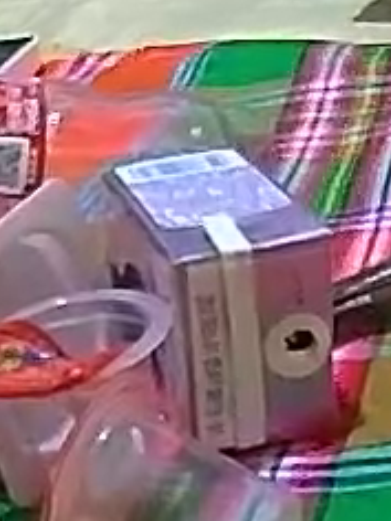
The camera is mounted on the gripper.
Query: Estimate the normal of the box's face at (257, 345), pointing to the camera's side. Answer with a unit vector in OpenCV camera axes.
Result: (0.33, 0.33, -0.89)
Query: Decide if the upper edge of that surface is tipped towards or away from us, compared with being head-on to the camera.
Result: towards us
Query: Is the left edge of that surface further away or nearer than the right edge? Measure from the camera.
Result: nearer
